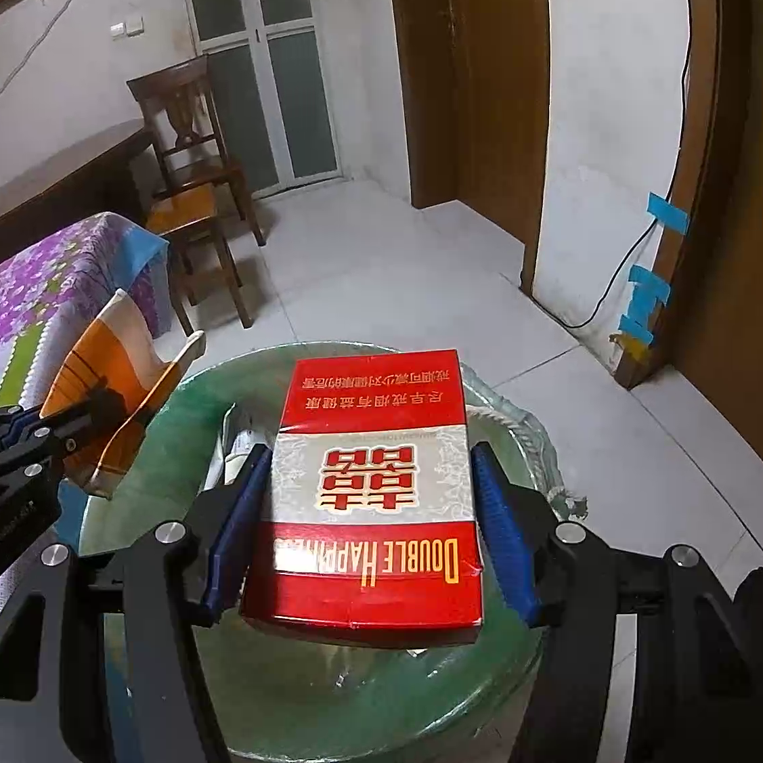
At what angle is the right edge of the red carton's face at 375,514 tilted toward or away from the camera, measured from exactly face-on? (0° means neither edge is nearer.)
toward the camera by 7 degrees

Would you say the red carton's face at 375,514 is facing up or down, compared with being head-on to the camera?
up

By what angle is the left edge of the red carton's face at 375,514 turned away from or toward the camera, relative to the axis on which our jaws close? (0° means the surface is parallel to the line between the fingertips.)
away from the camera by 7 degrees

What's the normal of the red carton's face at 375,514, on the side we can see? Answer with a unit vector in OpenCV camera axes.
(-0.10, -0.68, -0.73)

